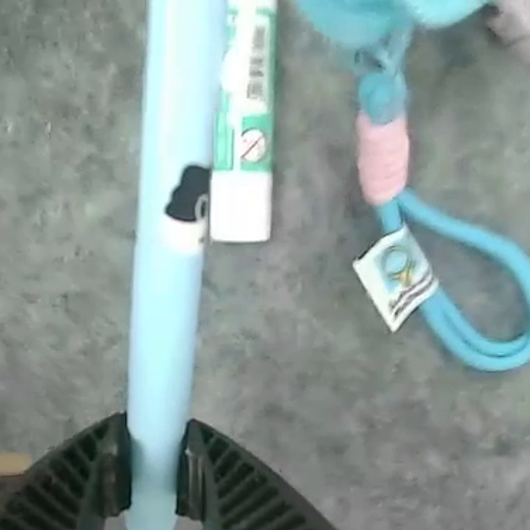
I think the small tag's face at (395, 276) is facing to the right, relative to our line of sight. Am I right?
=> yes
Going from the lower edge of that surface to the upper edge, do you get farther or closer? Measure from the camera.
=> closer
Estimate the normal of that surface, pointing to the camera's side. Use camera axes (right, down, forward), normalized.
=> x=0.22, y=0.15, z=-0.96
